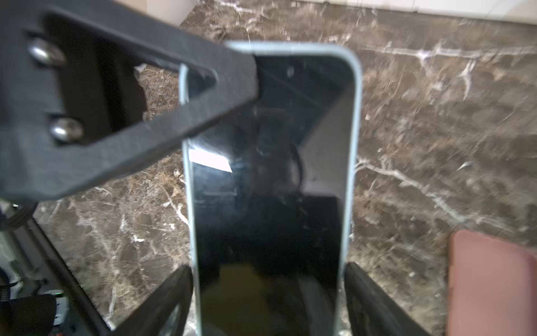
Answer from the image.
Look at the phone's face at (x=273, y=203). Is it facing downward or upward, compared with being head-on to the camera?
down

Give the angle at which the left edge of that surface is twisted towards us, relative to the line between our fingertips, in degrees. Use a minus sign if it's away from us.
0

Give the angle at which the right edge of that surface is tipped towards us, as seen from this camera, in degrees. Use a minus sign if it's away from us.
-2

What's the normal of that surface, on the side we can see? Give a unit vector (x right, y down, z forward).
[0.00, 0.19, -0.98]

